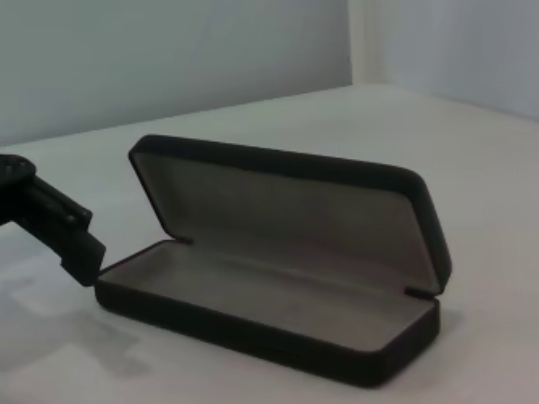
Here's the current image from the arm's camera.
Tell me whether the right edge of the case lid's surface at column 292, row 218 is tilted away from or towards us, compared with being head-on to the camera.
towards
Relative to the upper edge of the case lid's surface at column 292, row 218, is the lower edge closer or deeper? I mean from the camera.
deeper
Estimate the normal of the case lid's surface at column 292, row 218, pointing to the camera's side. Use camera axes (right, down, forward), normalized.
[-0.50, 0.61, -0.61]
